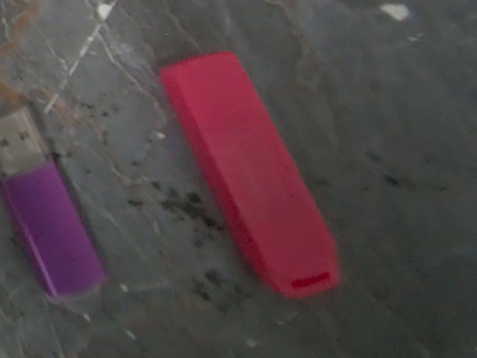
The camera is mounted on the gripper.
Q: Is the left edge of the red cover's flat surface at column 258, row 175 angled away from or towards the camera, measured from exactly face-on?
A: Towards the camera.
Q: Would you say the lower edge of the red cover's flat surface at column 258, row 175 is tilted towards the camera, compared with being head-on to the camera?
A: No.
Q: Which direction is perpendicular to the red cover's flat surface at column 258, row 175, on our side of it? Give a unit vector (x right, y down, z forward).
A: x=0.55, y=0.13, z=-0.82
